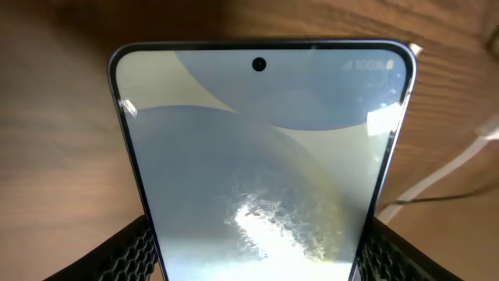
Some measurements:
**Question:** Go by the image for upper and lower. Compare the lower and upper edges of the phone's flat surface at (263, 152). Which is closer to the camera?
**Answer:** the upper edge

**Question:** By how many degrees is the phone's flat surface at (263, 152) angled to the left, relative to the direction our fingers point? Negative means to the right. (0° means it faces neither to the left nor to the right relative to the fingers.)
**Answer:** 2

